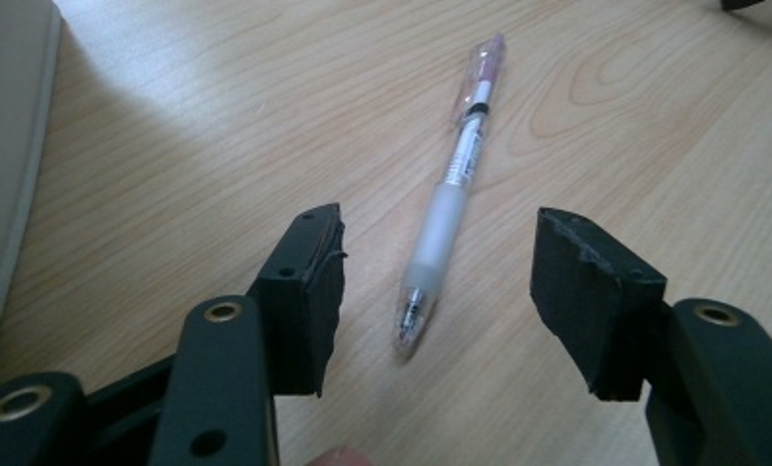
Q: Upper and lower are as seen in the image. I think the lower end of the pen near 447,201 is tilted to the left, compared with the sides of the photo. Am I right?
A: Yes.
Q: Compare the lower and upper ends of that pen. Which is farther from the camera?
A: Upper.
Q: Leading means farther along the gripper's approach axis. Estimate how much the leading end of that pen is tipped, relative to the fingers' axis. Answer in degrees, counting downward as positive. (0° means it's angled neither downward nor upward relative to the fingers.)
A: -39
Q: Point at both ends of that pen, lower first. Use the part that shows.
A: 401,355 and 496,34
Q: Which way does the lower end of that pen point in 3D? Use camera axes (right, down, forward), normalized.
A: x=-0.30, y=0.80, z=-0.52
